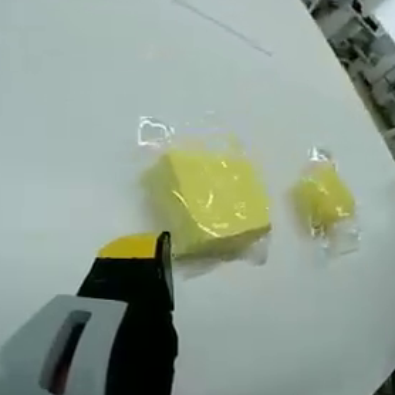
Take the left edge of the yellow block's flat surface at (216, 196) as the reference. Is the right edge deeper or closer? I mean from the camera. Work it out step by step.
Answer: Normal (right, down, forward): (0.51, -0.43, -0.74)
Result: Deeper.
